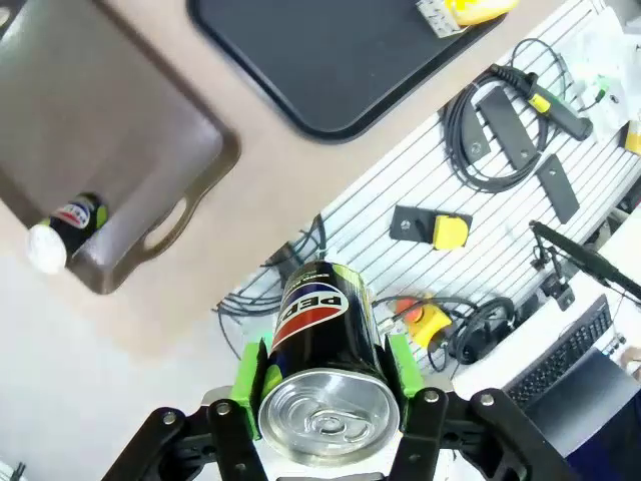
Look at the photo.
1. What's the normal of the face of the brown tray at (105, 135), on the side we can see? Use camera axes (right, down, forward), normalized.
(0.13, 0.38, -0.91)
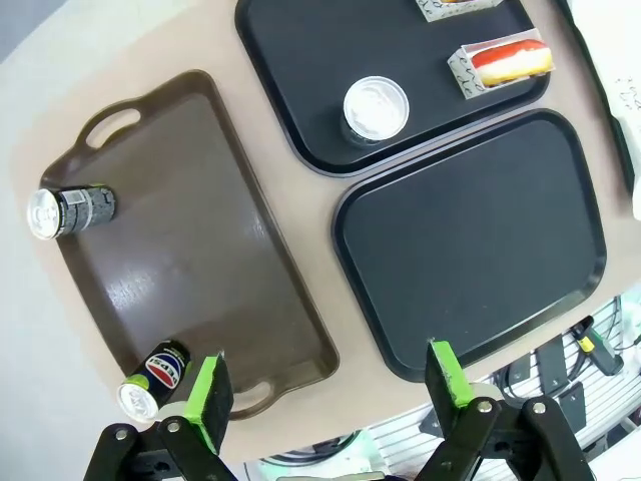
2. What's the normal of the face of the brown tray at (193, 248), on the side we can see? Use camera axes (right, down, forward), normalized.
(-0.03, 0.17, -0.98)
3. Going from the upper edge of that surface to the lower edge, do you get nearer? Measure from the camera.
no
